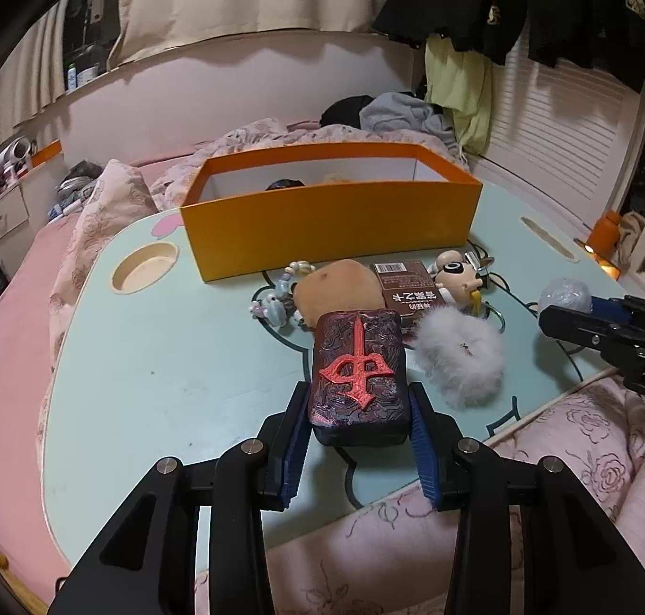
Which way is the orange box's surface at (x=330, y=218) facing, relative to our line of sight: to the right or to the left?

right

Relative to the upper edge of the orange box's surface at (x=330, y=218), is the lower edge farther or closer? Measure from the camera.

farther

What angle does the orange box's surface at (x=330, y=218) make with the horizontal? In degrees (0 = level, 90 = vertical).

88°

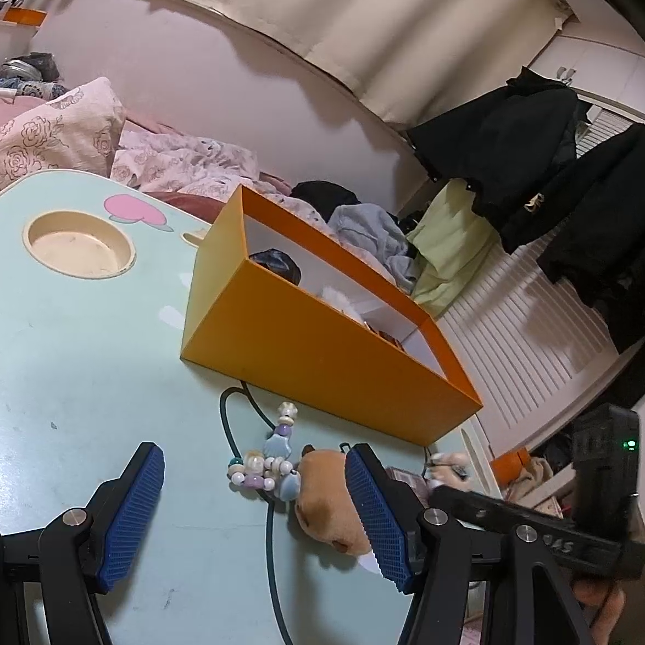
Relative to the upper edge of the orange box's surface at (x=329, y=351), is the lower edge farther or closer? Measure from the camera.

farther

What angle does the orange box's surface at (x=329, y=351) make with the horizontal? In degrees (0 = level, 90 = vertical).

88°

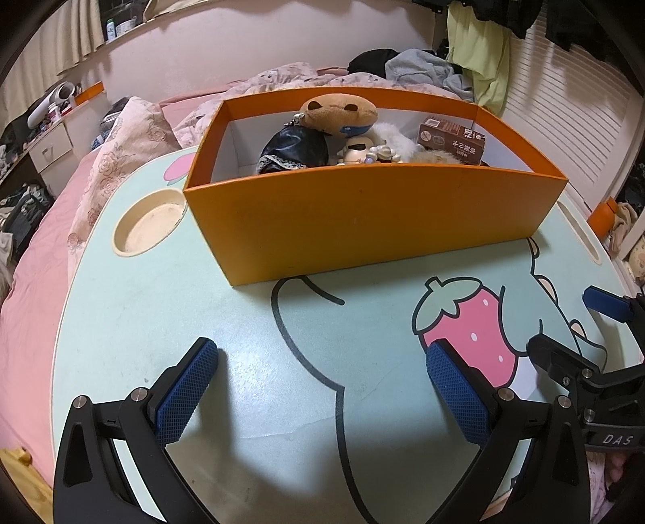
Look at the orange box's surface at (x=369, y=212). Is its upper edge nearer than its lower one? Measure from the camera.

yes

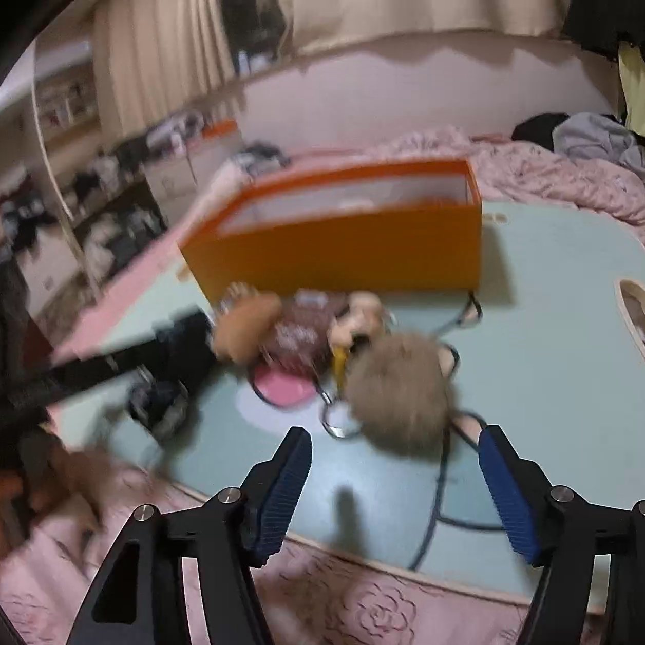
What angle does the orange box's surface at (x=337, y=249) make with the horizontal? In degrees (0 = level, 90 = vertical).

87°

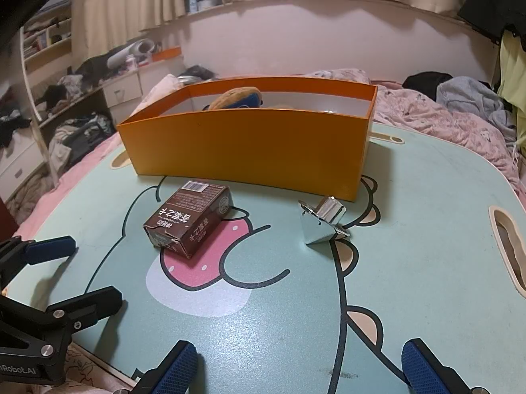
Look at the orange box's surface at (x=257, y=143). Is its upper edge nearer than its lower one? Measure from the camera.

yes

